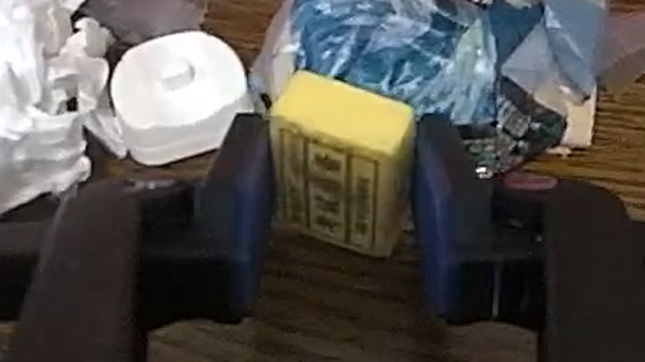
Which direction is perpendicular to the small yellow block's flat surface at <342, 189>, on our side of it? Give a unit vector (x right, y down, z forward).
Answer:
x=-0.44, y=0.66, z=-0.61
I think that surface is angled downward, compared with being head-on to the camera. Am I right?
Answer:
Yes
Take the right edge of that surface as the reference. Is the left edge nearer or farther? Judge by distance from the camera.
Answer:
Farther
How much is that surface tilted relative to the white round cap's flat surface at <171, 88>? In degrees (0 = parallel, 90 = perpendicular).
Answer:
82°
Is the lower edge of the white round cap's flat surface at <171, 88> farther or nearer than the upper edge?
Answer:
Nearer
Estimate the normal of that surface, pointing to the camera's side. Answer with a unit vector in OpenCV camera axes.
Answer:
x=-0.02, y=-0.57, z=-0.82
